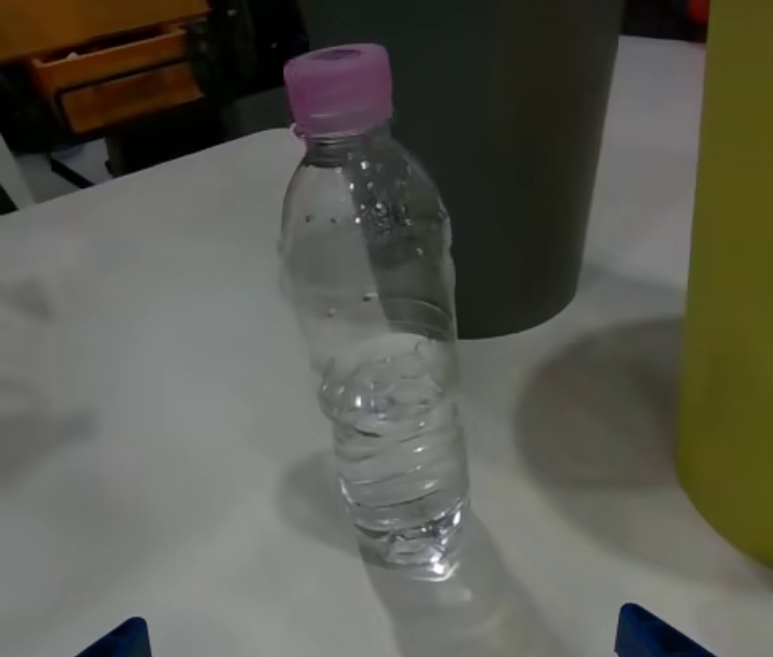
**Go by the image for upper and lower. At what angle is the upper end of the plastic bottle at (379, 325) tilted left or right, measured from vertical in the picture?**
8° left.

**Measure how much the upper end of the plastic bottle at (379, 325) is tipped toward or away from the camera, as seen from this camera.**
28° toward.

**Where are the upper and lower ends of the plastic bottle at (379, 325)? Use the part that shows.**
(337, 47) and (415, 567)

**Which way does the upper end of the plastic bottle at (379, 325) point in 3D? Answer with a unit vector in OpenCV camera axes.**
x=-0.13, y=-0.90, z=-0.41

